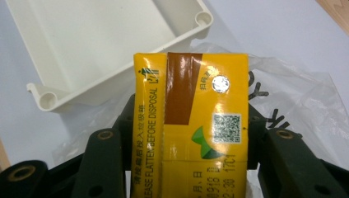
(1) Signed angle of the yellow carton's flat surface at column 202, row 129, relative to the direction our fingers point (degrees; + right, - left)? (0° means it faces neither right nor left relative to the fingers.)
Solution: -2
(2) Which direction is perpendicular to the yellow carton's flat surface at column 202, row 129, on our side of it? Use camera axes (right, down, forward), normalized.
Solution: (-0.03, -0.10, -0.99)
